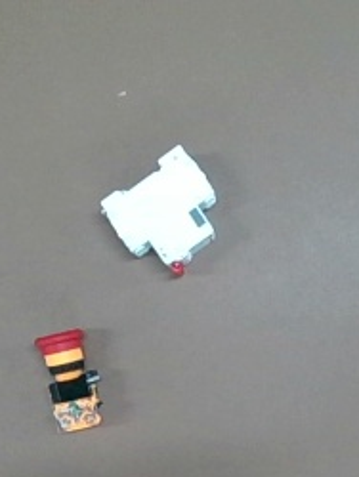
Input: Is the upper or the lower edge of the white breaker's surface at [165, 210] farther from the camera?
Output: The upper edge.
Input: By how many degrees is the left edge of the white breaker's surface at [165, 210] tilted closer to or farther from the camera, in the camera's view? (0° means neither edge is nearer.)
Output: 6° farther from the camera.
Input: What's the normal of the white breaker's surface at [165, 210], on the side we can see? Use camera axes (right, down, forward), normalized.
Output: (-0.09, -0.12, -0.99)
